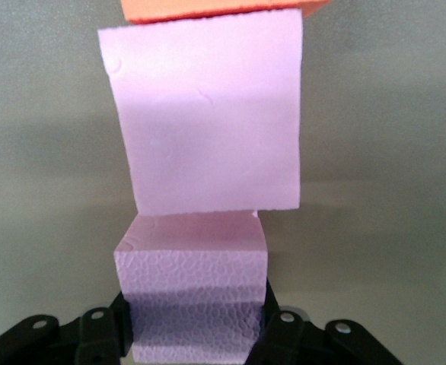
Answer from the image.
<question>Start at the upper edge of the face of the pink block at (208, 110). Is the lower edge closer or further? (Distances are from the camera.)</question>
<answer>further</answer>
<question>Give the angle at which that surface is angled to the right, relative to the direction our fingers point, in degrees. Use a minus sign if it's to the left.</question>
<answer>-3</answer>
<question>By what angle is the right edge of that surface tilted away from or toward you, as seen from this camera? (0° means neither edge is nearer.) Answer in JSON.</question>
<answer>{"direction": "toward", "degrees": 4}</answer>
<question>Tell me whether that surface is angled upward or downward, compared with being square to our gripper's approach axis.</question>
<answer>down</answer>
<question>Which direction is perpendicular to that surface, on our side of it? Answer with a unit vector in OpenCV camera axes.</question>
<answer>[-0.03, 0.39, -0.92]</answer>
